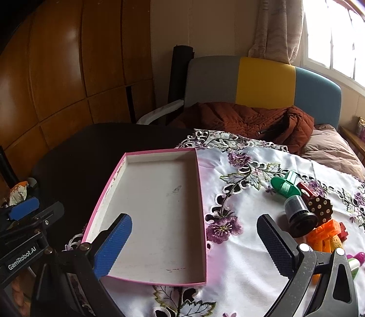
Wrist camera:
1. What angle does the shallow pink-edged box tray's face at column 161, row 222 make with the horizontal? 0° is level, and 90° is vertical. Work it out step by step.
Normal (right, down, forward): x=-0.08, y=-0.83, z=-0.55
Up: x=-0.07, y=-0.83, z=-0.55
Result: 1°.
